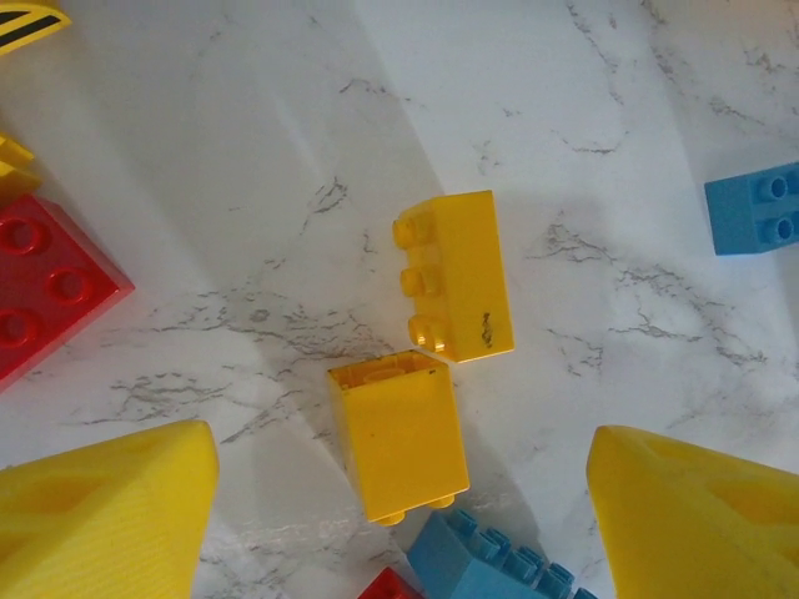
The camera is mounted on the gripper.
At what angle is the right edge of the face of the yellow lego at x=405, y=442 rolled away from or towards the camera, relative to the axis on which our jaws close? away from the camera by 17°
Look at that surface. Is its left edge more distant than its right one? no
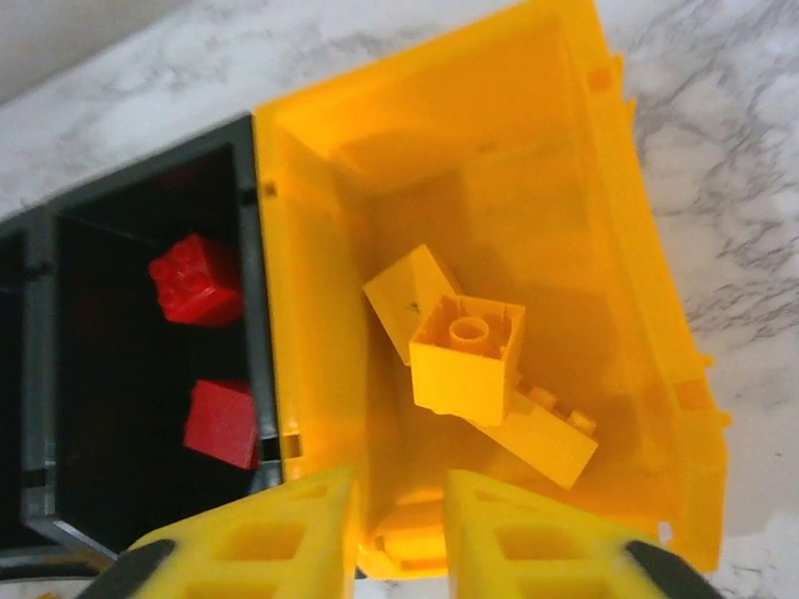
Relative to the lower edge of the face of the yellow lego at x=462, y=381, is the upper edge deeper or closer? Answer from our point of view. closer
